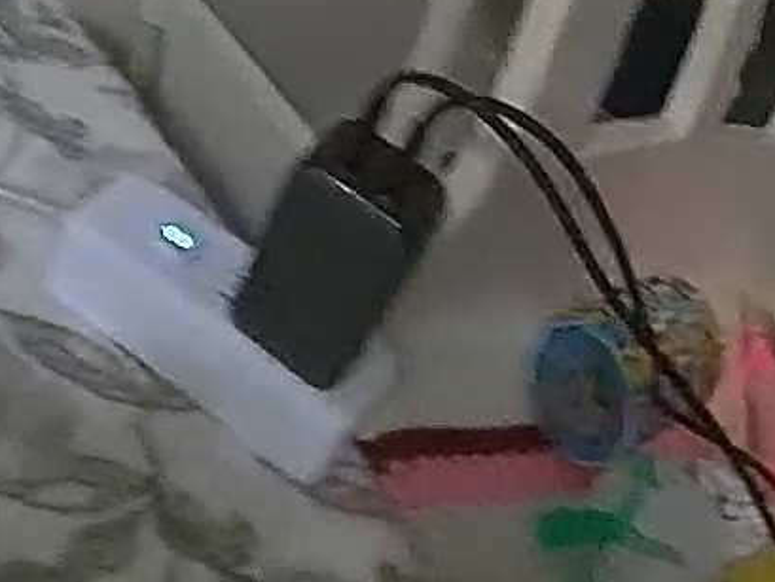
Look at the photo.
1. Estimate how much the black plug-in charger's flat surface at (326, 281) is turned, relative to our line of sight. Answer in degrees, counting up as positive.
-29
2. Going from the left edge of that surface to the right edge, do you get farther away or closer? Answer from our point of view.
closer
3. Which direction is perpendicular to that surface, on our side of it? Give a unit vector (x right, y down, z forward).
[-0.35, 0.46, -0.82]
